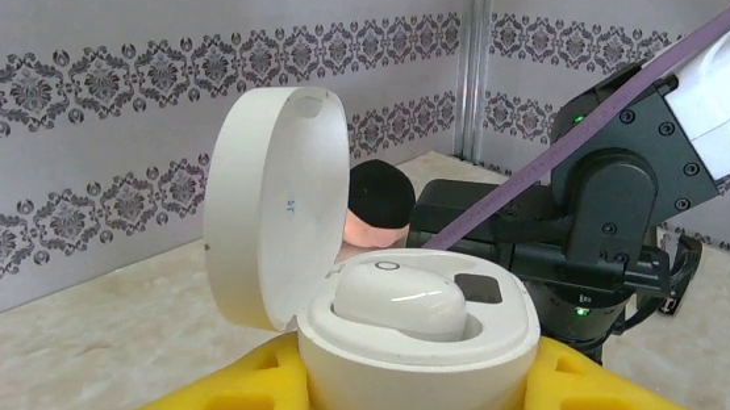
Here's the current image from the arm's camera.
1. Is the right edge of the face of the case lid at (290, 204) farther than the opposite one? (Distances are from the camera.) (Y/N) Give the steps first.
Normal (right, down, forward): [0.98, 0.03, -0.18]
Result: Y
